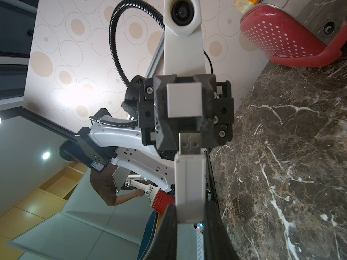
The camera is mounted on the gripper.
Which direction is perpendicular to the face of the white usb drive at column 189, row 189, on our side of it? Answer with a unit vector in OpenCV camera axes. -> x=-0.12, y=0.18, z=-0.98
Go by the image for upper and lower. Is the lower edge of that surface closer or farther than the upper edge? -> Farther
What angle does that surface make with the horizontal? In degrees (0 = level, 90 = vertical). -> 85 degrees
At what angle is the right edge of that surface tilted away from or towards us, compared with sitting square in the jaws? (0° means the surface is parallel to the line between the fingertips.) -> 0 degrees
